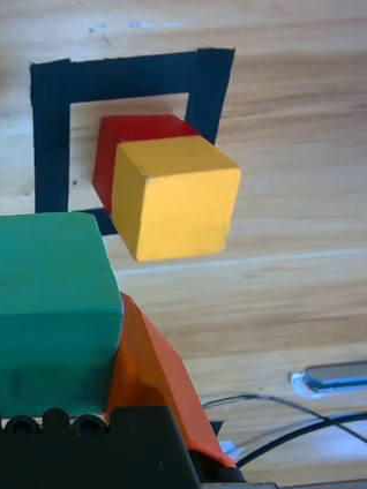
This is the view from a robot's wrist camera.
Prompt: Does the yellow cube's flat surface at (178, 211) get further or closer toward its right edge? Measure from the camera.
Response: further

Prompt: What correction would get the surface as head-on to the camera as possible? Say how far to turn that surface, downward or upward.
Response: turn it 30° up

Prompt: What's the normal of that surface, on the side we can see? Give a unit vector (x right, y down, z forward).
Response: (0.36, 0.53, -0.77)

